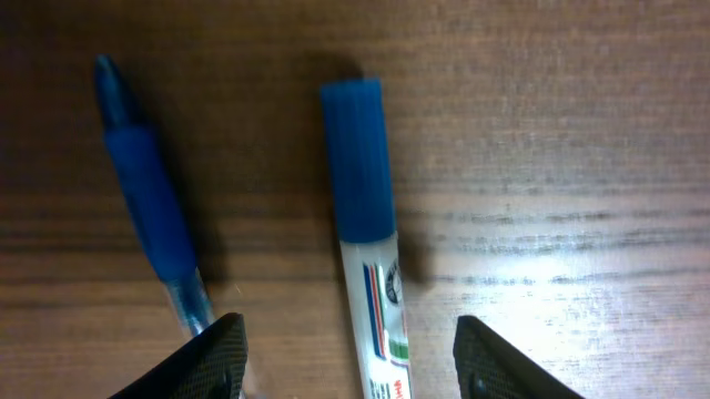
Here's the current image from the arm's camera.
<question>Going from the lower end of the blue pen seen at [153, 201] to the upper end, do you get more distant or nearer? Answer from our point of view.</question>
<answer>Nearer.</answer>
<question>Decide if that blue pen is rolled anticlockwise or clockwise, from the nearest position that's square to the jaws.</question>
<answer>Anticlockwise.</answer>
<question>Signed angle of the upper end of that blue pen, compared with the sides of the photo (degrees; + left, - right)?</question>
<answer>21</answer>
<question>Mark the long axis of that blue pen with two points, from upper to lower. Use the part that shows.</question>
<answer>[99, 56] and [202, 331]</answer>
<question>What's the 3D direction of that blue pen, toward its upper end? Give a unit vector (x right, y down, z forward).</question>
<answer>x=-0.19, y=-0.94, z=-0.29</answer>
